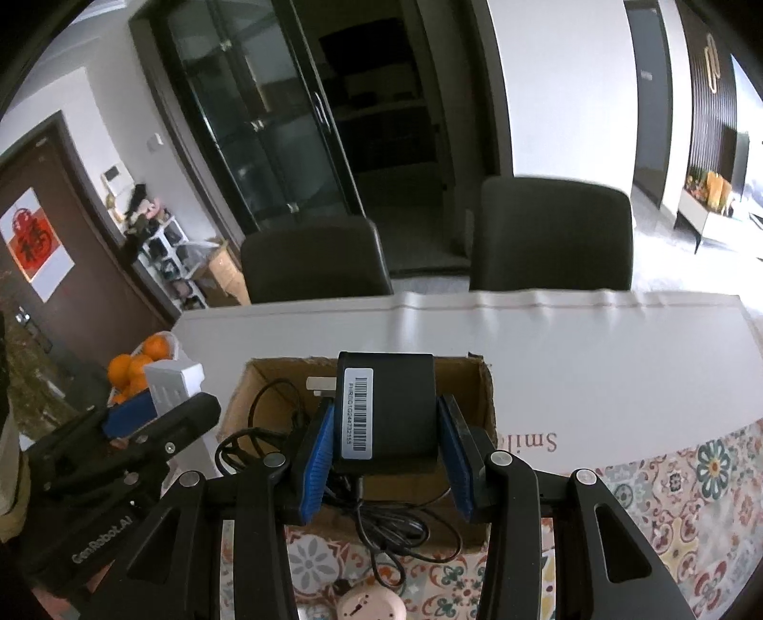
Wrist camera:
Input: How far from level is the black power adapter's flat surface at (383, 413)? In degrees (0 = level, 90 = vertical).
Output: 17°
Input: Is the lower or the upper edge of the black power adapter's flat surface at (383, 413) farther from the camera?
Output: Upper
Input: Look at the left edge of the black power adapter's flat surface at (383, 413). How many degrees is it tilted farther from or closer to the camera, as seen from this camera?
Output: 0°
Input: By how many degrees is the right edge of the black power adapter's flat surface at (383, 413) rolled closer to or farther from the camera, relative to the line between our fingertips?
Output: Farther by 1°
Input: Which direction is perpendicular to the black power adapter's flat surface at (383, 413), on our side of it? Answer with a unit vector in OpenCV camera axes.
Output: (0.00, -0.59, -0.81)
